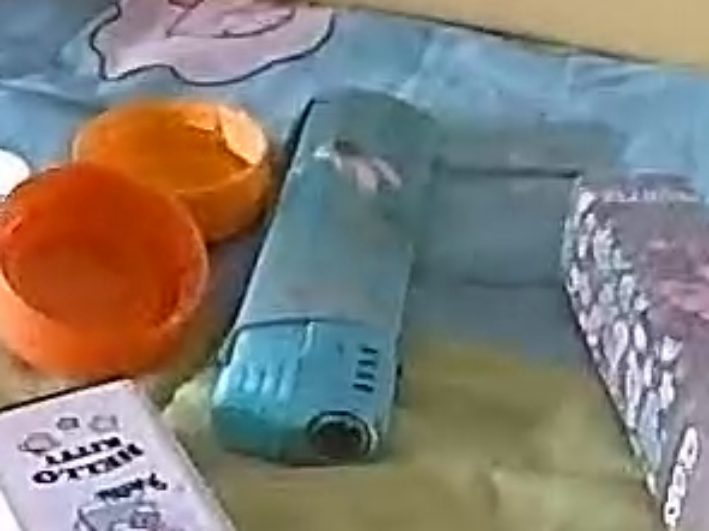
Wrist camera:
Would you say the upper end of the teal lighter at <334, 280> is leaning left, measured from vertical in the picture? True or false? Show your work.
Ends: upper <377, 93>; lower <288, 468>
Result: false

